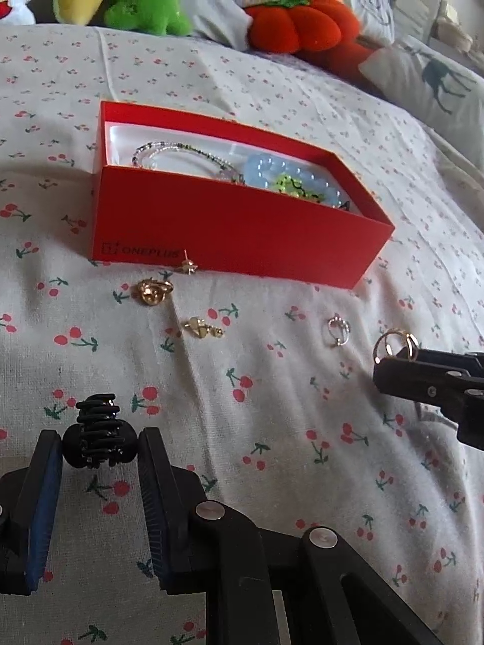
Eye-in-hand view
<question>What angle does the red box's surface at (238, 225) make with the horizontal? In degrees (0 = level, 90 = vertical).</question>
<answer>86 degrees</answer>
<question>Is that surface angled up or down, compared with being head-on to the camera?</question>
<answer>Down</answer>
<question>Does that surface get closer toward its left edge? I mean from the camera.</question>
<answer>Yes</answer>
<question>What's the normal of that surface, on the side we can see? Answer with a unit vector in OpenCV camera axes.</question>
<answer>x=0.23, y=0.78, z=-0.58</answer>
